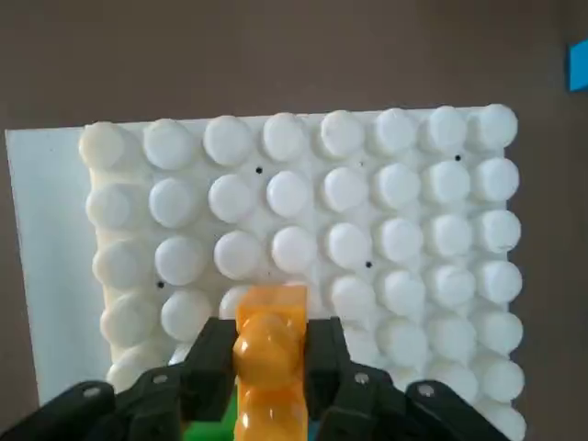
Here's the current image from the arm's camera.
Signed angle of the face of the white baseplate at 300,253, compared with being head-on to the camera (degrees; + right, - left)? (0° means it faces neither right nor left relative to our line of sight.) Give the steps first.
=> Normal (right, down, forward): (0.11, 0.07, -0.99)
Result: 8
